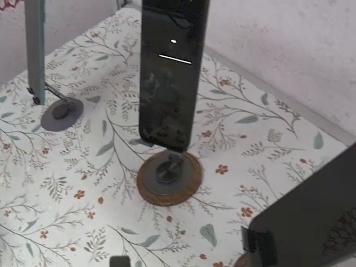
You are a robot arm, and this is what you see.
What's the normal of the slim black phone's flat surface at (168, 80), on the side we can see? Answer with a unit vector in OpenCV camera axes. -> x=-0.48, y=0.28, z=-0.83
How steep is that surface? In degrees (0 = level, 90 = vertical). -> 66°.
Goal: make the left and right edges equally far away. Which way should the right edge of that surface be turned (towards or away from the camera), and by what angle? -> Turn it 31° away from the camera.
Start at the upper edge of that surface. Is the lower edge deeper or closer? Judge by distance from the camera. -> Deeper.
